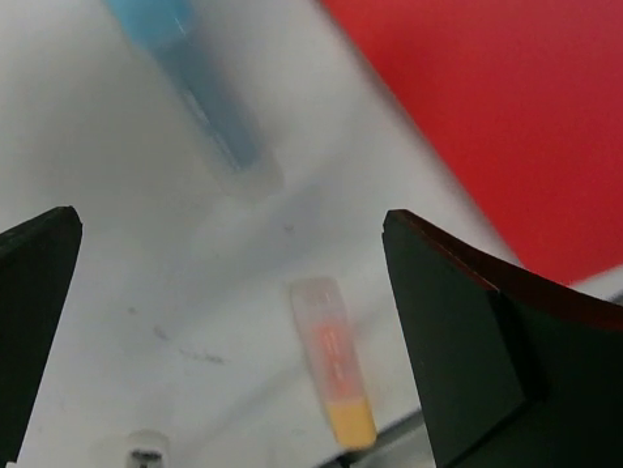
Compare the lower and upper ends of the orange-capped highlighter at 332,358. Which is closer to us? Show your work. Ends: upper 311,277; lower 356,449
Axis, lower to upper (right, down, forward): [-0.20, -0.81, -0.55]
Result: the upper end
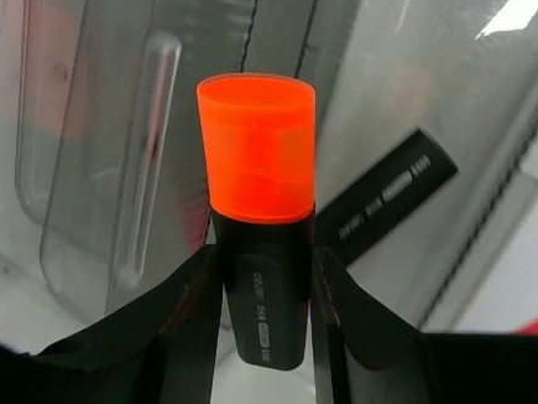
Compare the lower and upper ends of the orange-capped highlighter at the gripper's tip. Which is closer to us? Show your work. Ends: upper 259,73; lower 270,371
Axis, lower to upper (right, down, forward): [-0.03, -0.83, -0.56]
Result: the upper end
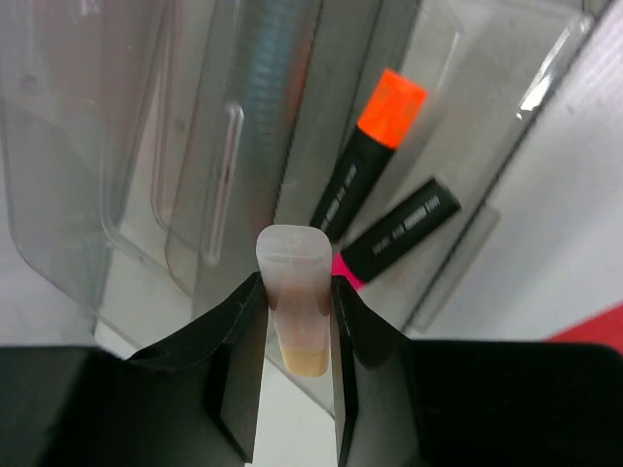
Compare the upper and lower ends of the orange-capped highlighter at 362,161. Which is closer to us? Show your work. Ends: upper 405,77; lower 323,237
Axis, lower to upper (right, down, forward): [0.37, -0.76, -0.53]
Result: the upper end
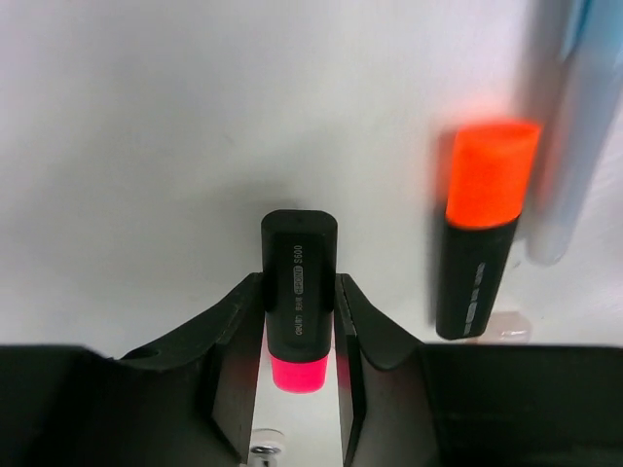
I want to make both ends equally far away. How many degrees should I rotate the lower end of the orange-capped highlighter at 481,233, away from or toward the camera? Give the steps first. Ends: lower 456,341; upper 505,120
Axis, upper to lower (right, down, forward): [0.12, 0.76, 0.64]
Result: turn it 43° toward the camera
